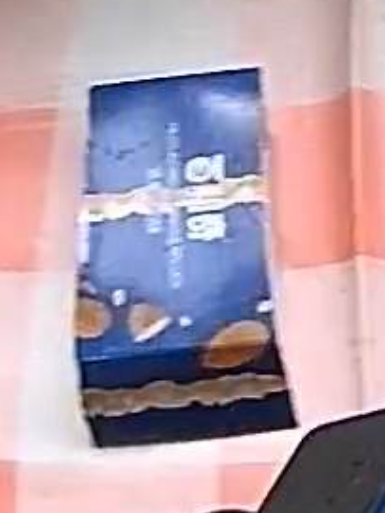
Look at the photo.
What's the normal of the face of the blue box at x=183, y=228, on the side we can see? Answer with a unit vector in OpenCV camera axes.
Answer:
(-0.19, -0.52, -0.84)
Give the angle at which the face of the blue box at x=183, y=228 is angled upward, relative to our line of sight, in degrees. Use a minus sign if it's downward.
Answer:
33
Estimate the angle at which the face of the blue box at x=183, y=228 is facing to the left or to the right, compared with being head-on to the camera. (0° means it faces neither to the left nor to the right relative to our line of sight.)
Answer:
left by 13 degrees
